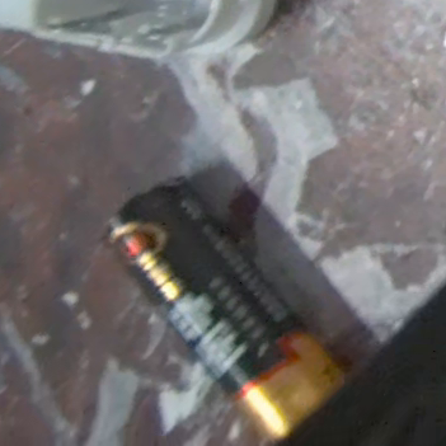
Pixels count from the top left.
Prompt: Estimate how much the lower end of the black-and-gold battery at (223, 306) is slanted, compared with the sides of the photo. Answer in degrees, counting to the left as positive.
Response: -39

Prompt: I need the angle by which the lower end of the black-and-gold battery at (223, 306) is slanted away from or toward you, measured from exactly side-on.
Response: toward me by 12°

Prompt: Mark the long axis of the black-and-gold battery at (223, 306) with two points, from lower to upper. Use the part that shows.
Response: (312, 414) and (134, 197)

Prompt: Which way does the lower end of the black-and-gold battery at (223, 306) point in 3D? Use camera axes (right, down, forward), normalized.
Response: [0.61, 0.75, -0.25]

